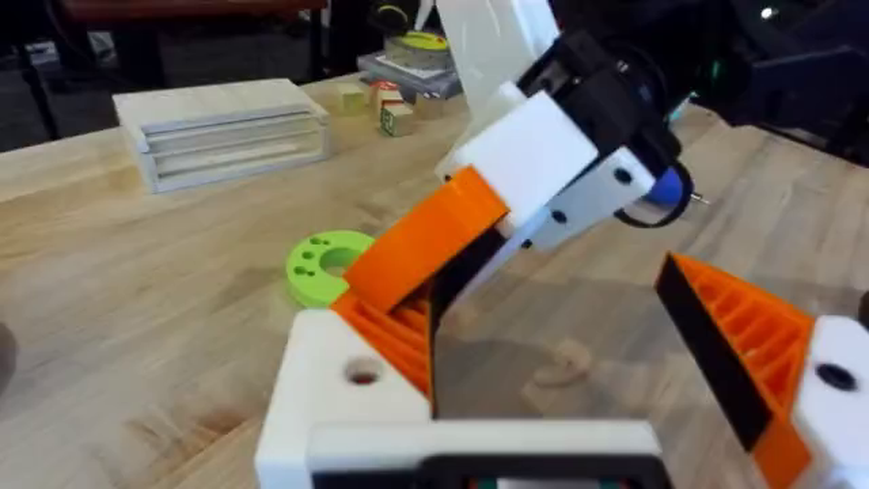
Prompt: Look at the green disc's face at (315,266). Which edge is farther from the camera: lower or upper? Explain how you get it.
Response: Normal (right, down, forward): [0.19, -0.75, -0.63]
Result: The upper edge

